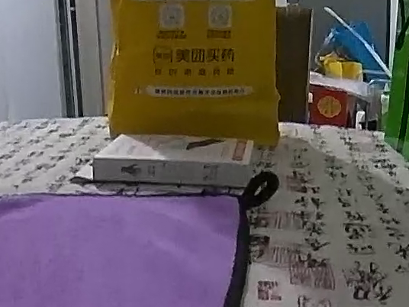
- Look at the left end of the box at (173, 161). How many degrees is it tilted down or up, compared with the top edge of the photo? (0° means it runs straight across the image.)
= 2 degrees up
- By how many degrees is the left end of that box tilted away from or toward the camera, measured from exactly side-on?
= 9 degrees away
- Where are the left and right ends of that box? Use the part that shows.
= (91, 160) and (254, 164)
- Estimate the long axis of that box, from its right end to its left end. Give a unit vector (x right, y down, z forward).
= (-0.99, -0.03, 0.10)
